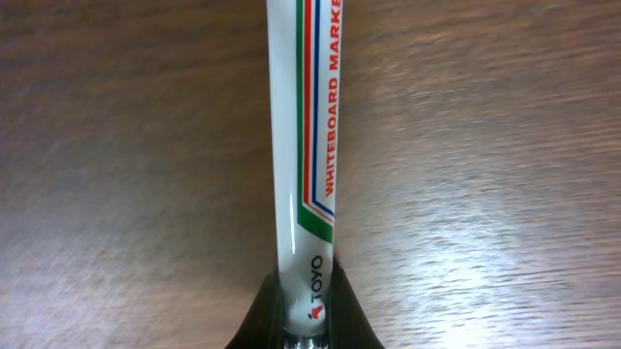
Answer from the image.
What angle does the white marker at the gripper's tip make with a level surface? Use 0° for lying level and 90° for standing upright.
3°.
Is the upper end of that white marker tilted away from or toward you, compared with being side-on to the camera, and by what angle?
Toward by 19°.
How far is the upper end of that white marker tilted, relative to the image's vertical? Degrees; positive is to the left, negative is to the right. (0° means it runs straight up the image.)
0
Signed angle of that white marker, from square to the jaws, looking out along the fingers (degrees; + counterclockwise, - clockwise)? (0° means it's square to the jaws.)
0
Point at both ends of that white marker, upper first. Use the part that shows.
[305, 0] and [306, 336]
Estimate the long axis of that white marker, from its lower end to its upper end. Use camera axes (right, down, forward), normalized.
(0.00, -0.96, -0.27)
